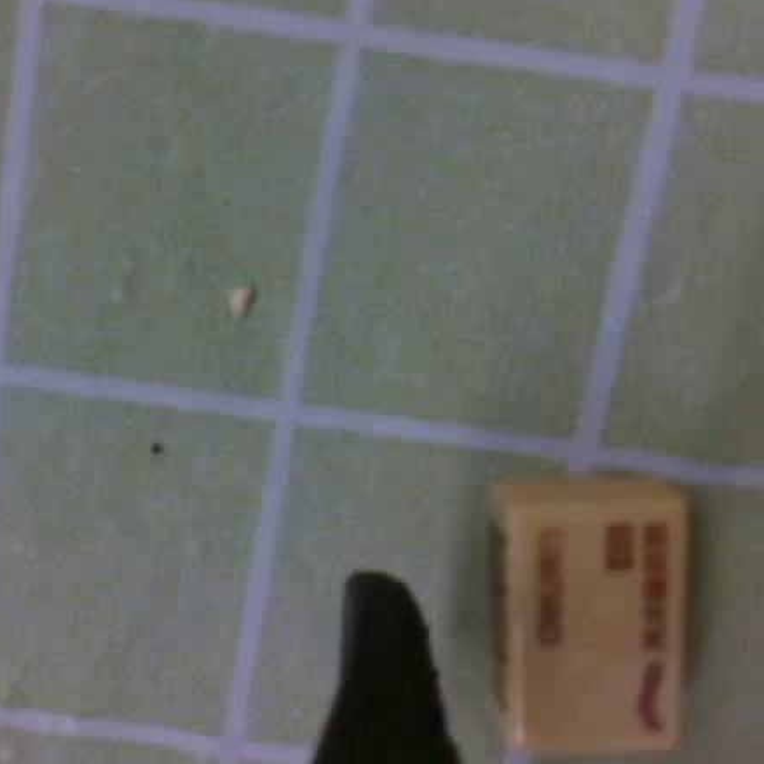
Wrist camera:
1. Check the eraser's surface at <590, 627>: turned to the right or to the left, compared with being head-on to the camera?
right
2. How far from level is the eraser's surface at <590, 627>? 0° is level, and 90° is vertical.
3 deg
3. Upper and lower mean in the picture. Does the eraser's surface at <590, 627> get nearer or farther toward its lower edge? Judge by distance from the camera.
farther
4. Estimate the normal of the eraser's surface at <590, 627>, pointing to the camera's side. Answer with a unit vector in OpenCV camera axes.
(0.16, 0.13, -0.98)
